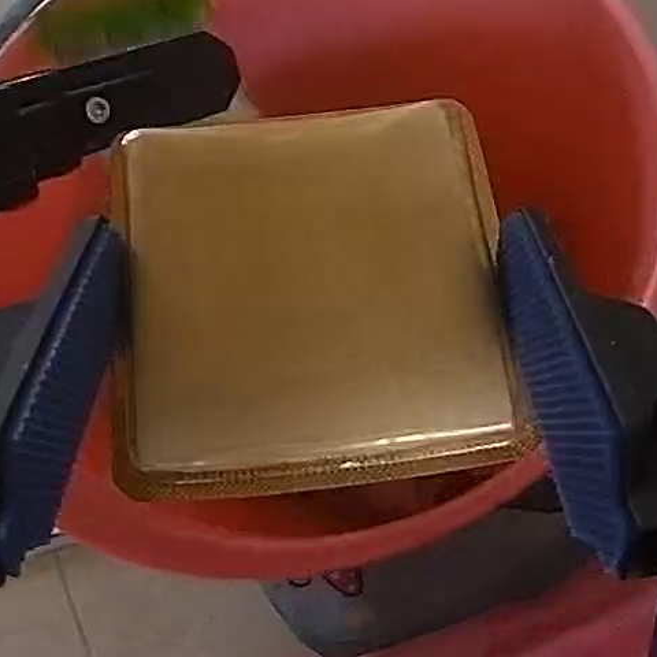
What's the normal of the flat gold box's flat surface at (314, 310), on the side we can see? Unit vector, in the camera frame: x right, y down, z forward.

(-0.02, -0.25, -0.97)

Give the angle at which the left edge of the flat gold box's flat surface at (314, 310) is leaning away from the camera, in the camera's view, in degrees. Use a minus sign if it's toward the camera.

2

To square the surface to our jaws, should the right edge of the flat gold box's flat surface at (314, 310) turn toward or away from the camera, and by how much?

Turn it away from the camera by 2°

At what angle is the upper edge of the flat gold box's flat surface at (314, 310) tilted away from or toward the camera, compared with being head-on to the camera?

Away by 16°

